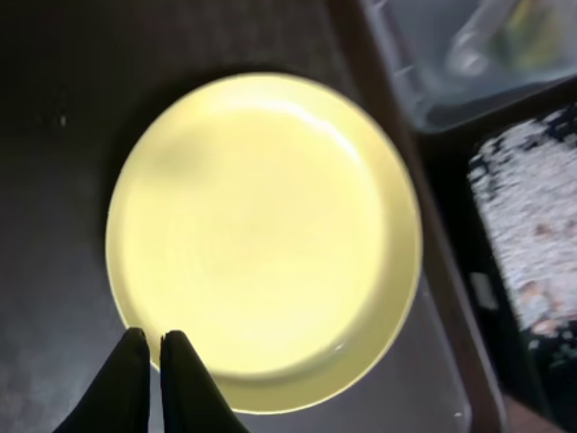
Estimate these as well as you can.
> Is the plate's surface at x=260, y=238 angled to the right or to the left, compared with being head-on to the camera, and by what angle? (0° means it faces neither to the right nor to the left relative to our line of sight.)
right by 24°
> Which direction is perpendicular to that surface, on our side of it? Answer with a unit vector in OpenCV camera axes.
(0.46, -0.01, -0.89)
